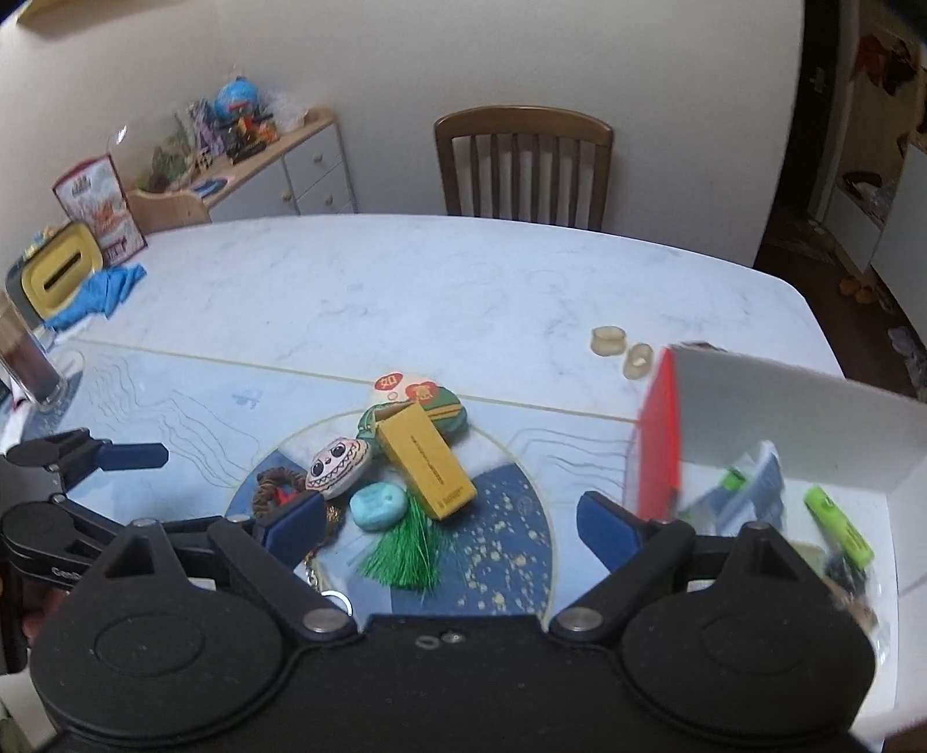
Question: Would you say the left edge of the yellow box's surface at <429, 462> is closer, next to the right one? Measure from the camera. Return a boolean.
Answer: True

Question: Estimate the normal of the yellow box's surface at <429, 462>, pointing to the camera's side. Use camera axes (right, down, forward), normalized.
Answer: [0.27, -0.29, -0.92]

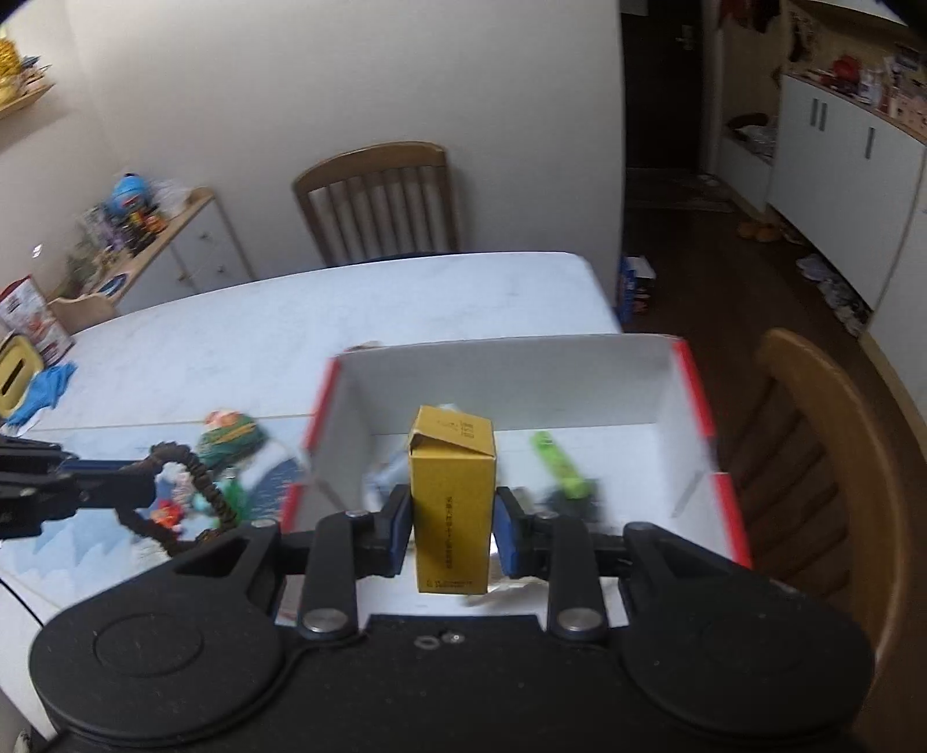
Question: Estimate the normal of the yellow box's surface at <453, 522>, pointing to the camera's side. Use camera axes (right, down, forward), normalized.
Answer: [0.04, 0.30, -0.95]

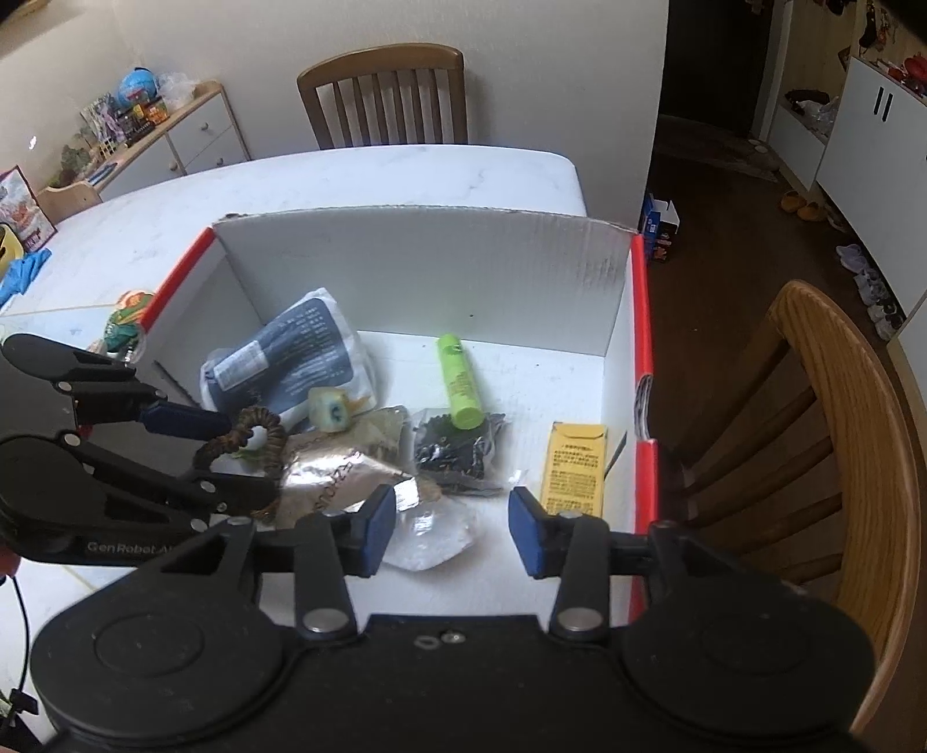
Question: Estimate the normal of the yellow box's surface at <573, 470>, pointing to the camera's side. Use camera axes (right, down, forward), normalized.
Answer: [-0.07, -0.56, -0.82]

